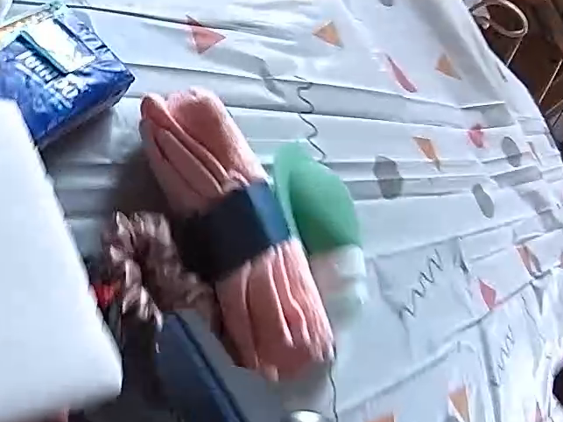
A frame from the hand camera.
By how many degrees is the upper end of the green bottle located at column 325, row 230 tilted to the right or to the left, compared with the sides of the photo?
20 degrees left.
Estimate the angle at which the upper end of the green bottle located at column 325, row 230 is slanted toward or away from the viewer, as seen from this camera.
7 degrees away.
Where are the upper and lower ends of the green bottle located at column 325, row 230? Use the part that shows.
column 289, row 143 and column 355, row 320
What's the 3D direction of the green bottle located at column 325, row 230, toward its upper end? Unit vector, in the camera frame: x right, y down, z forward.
(-0.37, -0.91, 0.18)
